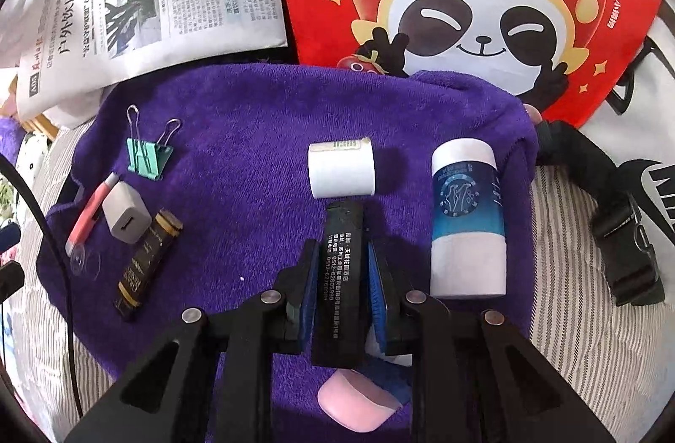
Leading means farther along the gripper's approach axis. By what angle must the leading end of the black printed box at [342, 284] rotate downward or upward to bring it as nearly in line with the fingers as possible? turn it 44° down
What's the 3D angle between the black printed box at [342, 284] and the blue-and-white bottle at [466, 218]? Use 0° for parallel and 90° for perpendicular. 7°
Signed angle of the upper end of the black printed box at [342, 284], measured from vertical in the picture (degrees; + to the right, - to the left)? 2
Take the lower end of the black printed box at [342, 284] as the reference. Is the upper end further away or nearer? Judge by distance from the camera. further away
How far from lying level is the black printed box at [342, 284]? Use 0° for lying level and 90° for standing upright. 4°
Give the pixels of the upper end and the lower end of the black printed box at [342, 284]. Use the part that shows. [345, 200] and [339, 368]
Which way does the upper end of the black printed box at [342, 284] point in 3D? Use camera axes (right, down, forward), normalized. [0.04, -0.93, 0.37]
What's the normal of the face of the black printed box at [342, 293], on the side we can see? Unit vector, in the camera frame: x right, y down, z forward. [-0.19, -0.38, -0.90]
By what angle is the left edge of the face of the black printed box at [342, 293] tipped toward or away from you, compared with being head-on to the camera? 10° away
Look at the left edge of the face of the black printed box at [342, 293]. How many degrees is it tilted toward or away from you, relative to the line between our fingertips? 10° away
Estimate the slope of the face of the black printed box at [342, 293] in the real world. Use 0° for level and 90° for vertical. 10°
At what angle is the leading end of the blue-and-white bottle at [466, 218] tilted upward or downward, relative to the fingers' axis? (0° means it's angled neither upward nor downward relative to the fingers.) 47° up
